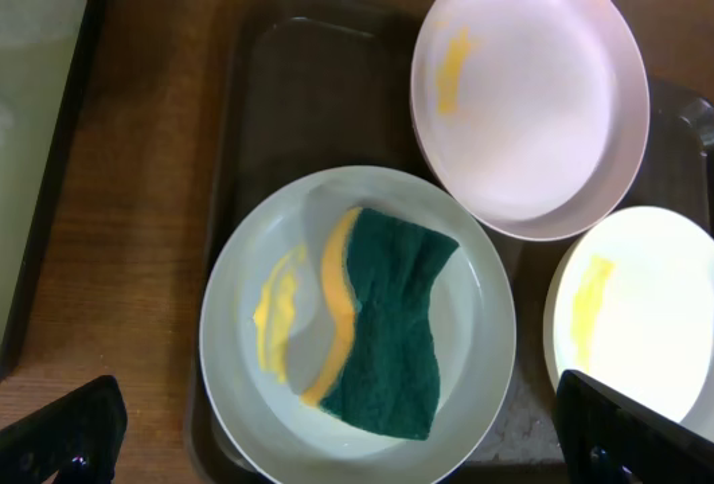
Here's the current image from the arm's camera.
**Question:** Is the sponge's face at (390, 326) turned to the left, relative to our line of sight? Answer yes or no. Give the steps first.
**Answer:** Normal (right, down, forward): x=0.31, y=-0.12, z=-0.94
Result: no

